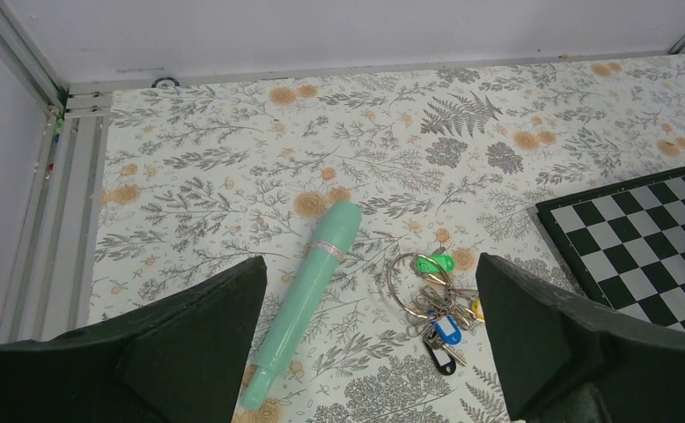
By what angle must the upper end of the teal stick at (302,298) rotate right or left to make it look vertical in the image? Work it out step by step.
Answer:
Ends: upper (350,202); lower (247,408)
Result: Turn it left by 27°
